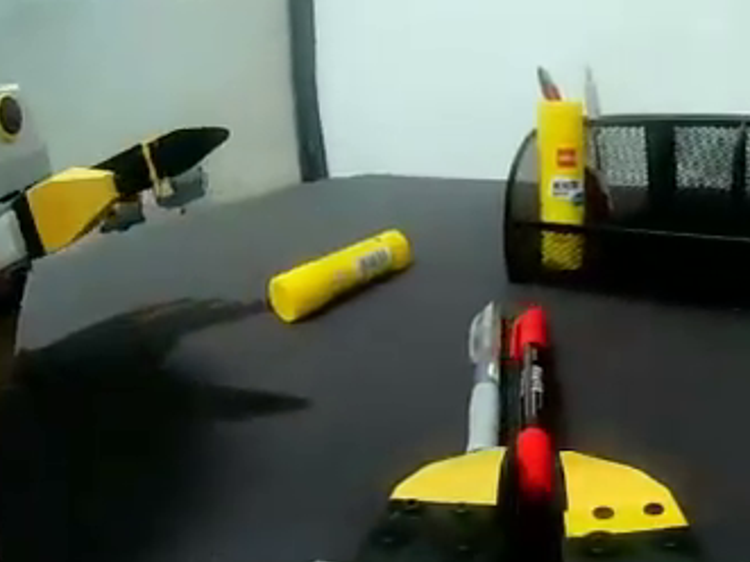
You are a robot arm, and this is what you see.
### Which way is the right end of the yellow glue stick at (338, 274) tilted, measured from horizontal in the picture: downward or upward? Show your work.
Ends: right (407, 242); left (271, 305)
Result: Upward.

